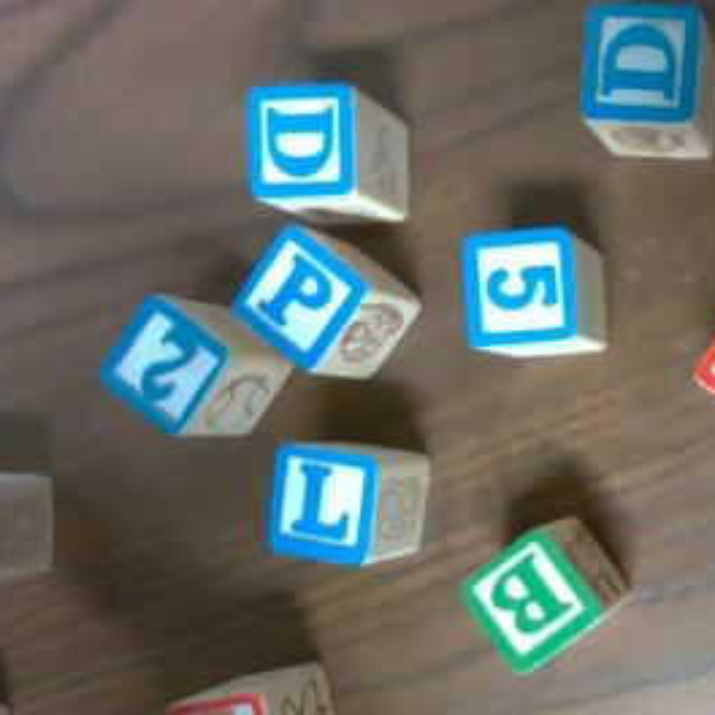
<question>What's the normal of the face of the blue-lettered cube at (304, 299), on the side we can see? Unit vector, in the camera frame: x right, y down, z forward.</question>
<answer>[-0.51, -0.08, -0.86]</answer>
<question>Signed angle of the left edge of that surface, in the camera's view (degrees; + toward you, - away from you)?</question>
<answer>-34</answer>
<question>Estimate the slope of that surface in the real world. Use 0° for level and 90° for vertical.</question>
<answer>0°.</answer>
